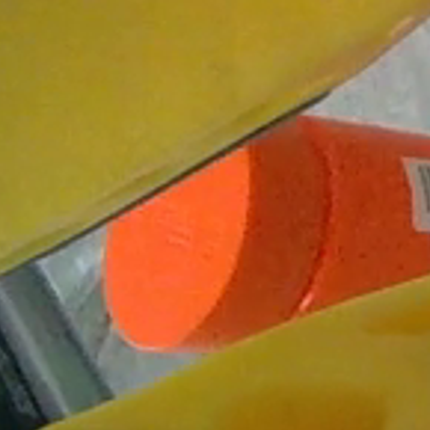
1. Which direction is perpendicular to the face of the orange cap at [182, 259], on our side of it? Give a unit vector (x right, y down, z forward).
[-0.82, -0.07, -0.57]
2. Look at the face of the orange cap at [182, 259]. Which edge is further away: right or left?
Left
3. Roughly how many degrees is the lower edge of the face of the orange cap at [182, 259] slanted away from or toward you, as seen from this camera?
5° toward
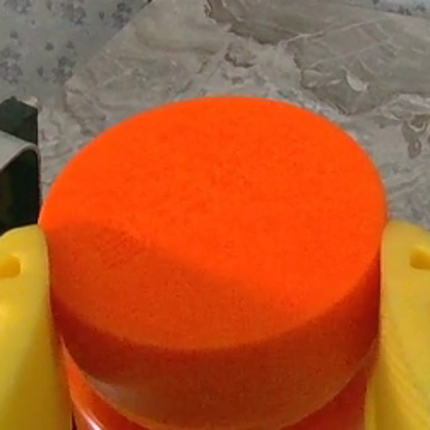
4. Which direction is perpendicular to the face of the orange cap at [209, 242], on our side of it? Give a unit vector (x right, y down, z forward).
[-0.06, -0.65, -0.76]
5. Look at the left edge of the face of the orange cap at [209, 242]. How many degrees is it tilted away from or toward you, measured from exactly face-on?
5° away
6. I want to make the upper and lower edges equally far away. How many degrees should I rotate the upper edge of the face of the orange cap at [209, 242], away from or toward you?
Turn it 39° toward me
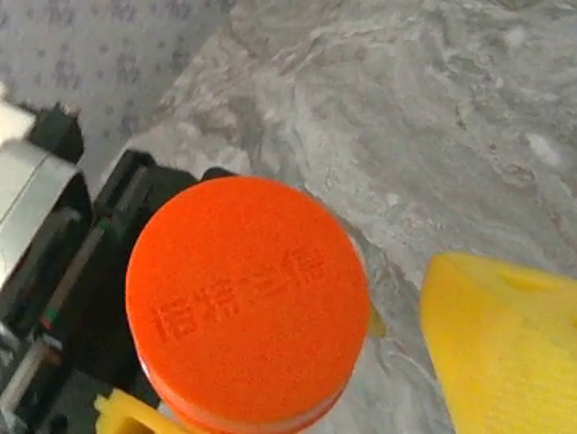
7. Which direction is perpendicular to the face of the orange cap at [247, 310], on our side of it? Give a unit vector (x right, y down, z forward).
[0.04, -0.46, -0.89]
